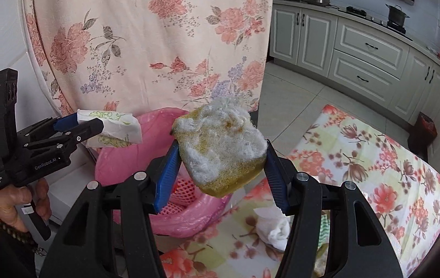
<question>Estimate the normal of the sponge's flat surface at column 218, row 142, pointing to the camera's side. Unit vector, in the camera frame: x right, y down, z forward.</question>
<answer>(-0.10, -0.44, -0.89)</answer>
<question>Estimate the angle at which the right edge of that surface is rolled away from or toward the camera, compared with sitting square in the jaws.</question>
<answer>5° toward the camera</answer>
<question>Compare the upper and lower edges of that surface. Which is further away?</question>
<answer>the upper edge</answer>
